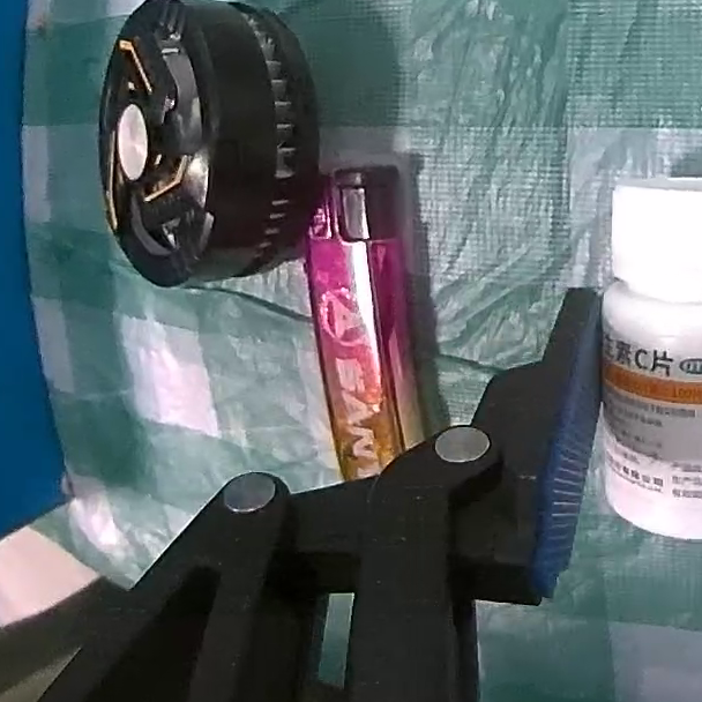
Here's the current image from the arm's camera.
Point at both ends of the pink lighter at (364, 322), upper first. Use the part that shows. (359, 165) and (382, 477)
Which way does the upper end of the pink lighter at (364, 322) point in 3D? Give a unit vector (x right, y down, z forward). x=-0.06, y=-0.96, z=-0.27
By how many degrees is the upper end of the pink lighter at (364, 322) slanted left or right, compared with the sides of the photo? 4° left
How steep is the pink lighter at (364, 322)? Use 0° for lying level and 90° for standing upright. 2°
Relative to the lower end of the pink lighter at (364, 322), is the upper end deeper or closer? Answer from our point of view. closer
